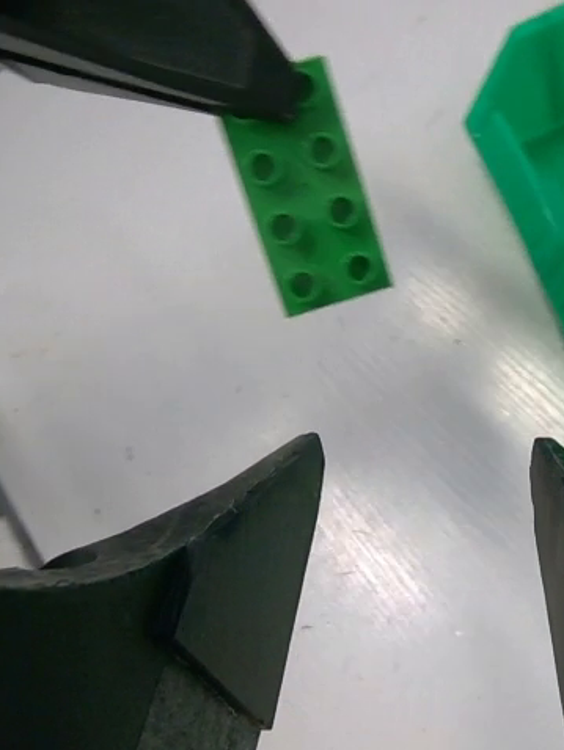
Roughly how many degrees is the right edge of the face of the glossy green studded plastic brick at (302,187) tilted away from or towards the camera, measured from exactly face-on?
5° towards the camera.
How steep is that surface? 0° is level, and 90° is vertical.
37°.
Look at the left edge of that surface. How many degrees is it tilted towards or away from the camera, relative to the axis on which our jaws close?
9° towards the camera.
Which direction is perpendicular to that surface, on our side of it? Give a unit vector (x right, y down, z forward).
x=-0.11, y=0.21, z=-0.97
